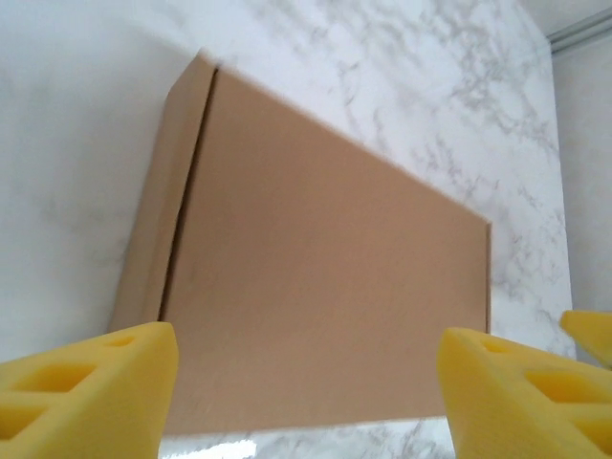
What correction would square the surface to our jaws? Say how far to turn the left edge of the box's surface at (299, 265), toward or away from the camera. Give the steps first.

Normal (right, down, forward): (0.64, -0.09, -0.76)
Line between the fingertips: (1.00, 0.01, -0.01)
Result: turn it 41° away from the camera

